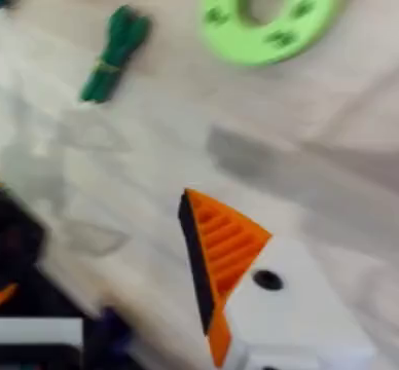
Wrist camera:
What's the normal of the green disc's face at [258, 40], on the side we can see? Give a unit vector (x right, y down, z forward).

x=-0.45, y=0.23, z=-0.86

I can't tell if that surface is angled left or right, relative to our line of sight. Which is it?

Left.

